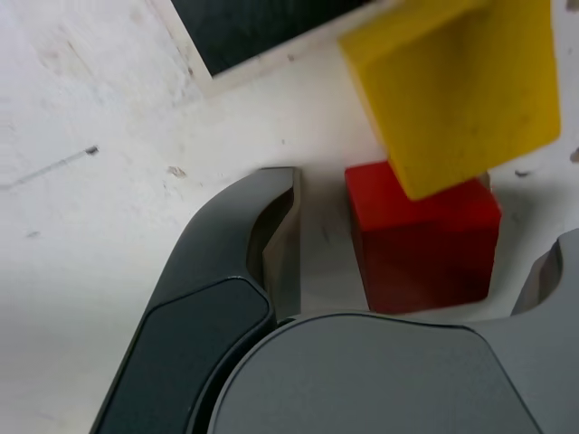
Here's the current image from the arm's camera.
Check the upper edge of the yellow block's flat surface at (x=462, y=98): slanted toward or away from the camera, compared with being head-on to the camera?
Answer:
toward
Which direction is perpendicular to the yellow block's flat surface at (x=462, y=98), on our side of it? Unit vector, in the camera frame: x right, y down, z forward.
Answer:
(0.00, 0.54, -0.84)
